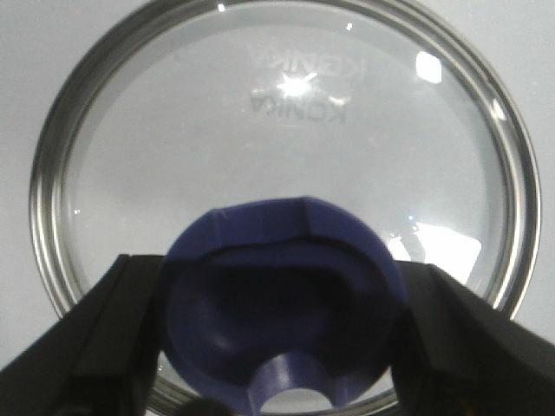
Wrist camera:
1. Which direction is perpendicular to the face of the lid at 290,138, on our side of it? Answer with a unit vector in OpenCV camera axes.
[-0.02, 0.28, -0.96]
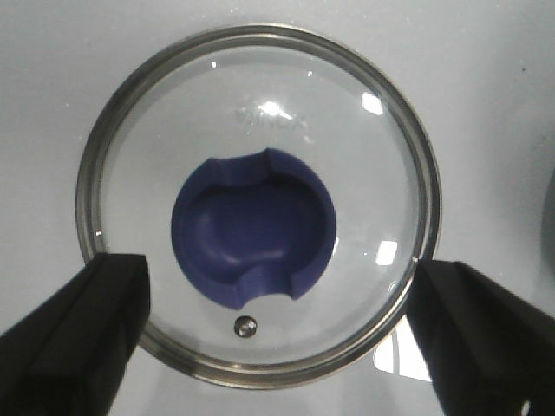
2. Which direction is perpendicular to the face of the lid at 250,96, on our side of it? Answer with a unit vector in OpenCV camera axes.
[0.00, 0.11, -0.99]
